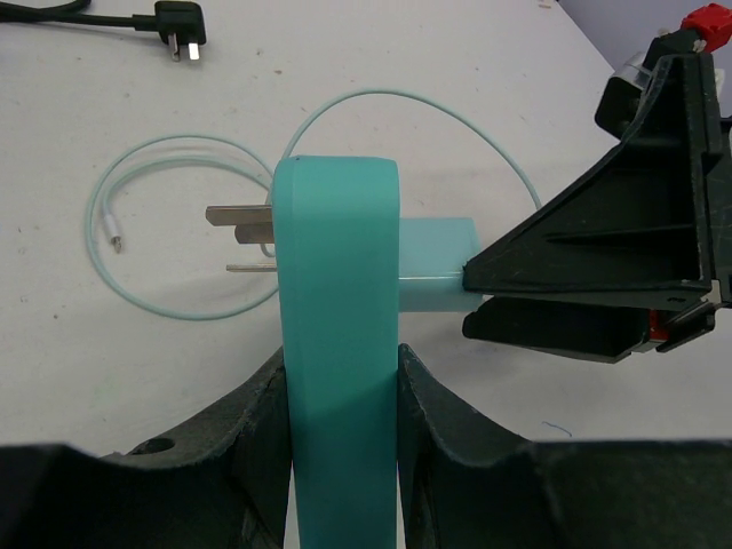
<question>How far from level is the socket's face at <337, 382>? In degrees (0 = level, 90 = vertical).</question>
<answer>50°</answer>
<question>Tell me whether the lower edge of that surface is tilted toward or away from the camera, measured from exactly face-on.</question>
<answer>away from the camera</answer>
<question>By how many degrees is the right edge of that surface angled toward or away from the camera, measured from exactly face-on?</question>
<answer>away from the camera by 2°</answer>
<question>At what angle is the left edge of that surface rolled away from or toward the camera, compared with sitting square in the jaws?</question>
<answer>toward the camera by 5°</answer>
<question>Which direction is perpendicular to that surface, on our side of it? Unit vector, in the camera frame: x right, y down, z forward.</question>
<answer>[0.09, 0.30, -0.95]</answer>
